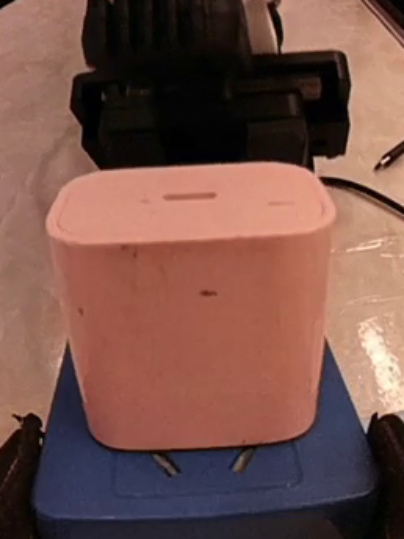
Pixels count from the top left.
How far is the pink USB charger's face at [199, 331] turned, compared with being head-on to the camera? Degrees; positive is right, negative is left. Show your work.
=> Normal (right, down, forward): x=0.05, y=0.49, z=-0.87
Result: 3
